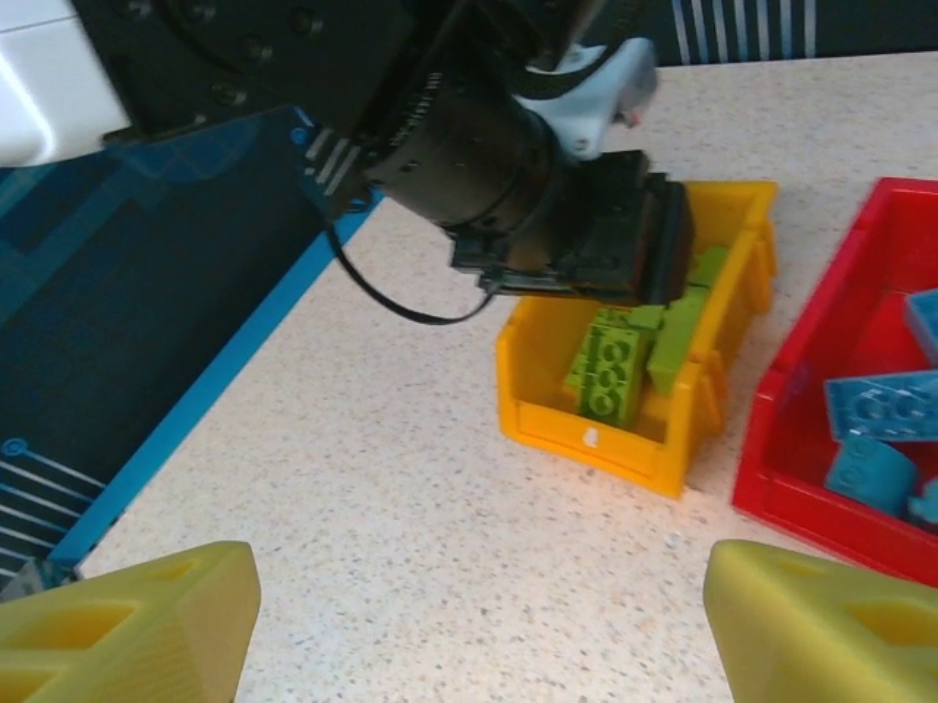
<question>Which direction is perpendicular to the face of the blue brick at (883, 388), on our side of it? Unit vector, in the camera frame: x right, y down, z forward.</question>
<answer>x=-0.61, y=-0.26, z=-0.75</answer>
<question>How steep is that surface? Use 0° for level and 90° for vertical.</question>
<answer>20 degrees</answer>
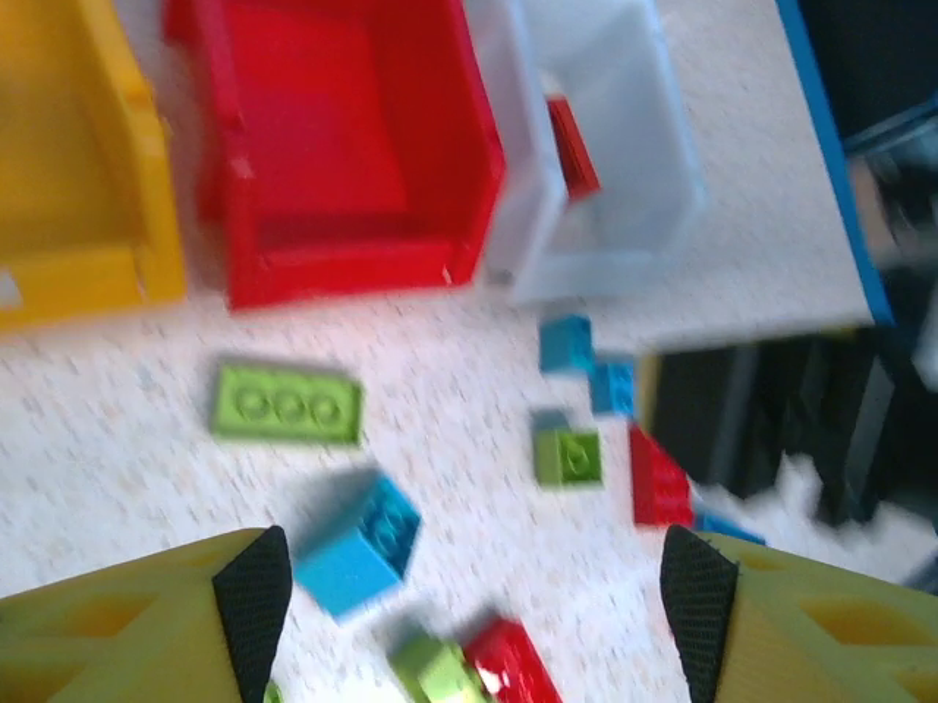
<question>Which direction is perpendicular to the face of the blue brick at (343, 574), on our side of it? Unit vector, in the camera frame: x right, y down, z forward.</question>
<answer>x=-0.11, y=0.30, z=-0.95</answer>
